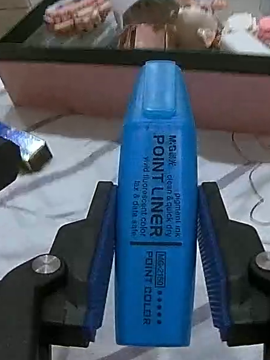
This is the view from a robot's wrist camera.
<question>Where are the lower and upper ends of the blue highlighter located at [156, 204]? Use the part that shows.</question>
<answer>[155, 346] and [157, 61]</answer>
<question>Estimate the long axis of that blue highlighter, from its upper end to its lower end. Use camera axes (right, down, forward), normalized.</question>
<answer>[-0.03, 0.96, -0.27]</answer>
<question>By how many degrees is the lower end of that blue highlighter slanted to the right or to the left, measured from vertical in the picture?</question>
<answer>0 degrees</answer>
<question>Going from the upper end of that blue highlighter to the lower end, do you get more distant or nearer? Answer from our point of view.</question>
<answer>nearer</answer>
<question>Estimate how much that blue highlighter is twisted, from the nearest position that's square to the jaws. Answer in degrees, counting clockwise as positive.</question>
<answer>0</answer>
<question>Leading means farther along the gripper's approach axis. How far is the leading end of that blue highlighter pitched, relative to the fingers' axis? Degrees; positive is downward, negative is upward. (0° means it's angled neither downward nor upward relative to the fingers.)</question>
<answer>-47</answer>
